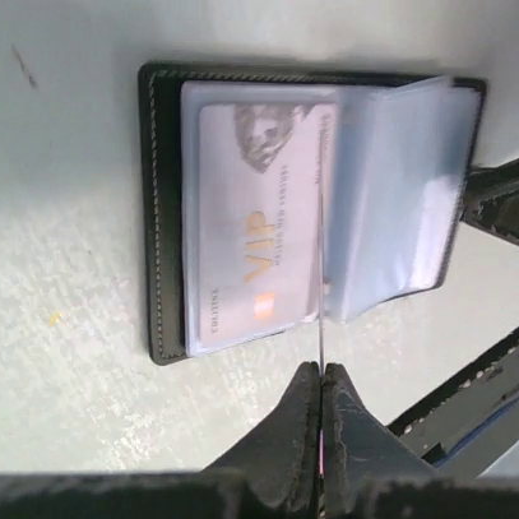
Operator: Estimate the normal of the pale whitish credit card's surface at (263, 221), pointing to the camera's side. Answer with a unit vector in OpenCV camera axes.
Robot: [0.52, 0.35, -0.78]
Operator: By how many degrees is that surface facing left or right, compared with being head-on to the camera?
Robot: right by 33°
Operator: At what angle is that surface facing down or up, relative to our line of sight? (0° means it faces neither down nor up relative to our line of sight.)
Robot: down by 21°
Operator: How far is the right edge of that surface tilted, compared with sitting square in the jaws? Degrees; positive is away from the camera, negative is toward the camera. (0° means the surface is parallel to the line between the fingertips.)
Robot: 38
